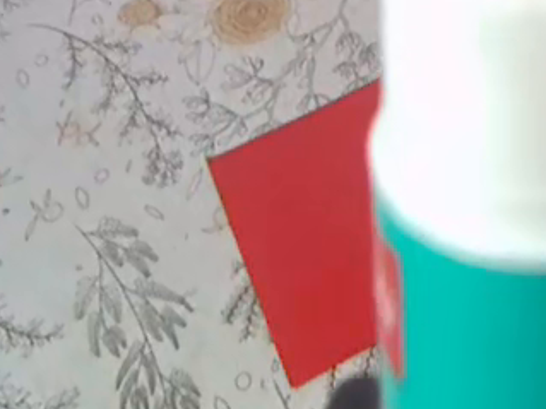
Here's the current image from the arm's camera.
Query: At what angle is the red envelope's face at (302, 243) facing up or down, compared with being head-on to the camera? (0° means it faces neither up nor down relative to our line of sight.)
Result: 35° up
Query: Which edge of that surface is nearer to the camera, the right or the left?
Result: right
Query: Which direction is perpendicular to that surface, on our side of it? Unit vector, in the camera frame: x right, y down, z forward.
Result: (-0.21, -0.59, -0.78)
